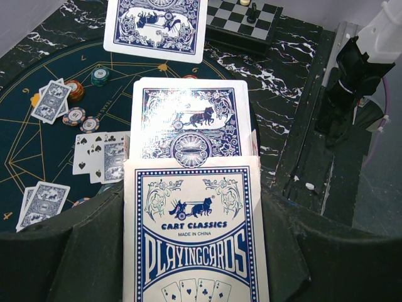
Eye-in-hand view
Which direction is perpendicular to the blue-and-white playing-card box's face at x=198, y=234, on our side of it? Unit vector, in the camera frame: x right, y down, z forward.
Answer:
[0.03, -0.26, -0.96]
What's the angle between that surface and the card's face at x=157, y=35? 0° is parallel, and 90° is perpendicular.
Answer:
15°
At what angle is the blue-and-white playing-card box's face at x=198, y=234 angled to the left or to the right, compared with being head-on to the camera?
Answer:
right by 1°
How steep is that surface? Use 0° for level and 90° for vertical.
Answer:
12°
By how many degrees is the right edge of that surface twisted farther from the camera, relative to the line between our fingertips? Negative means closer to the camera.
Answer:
0
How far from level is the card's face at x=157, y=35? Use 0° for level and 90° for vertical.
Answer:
25°
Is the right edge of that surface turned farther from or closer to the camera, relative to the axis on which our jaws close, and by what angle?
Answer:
farther by 8°
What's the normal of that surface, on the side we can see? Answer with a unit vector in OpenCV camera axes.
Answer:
[0.16, -0.04, -0.99]
